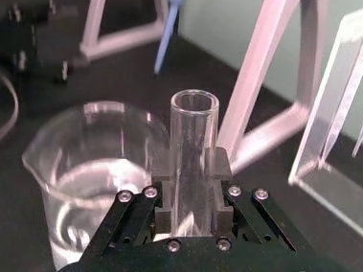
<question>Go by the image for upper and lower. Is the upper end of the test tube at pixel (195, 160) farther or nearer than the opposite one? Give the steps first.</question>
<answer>Ends: upper (198, 90); lower (190, 237)
Axis, lower to upper (right, down, forward): x=0.05, y=-0.91, z=-0.42
Result: nearer</answer>
